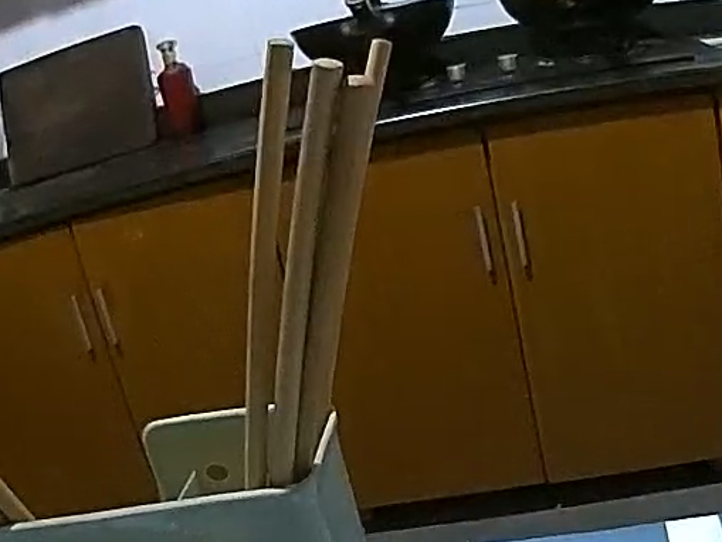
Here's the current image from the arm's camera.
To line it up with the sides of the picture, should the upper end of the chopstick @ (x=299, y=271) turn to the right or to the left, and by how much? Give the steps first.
Ends: upper (x=328, y=59); lower (x=279, y=485)
Result: turn it 7° left
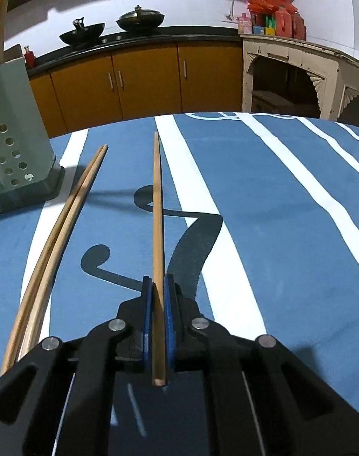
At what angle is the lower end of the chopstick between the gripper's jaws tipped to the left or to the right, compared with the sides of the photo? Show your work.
Ends: lower (x=159, y=386); upper (x=157, y=132)
Result: 1° right
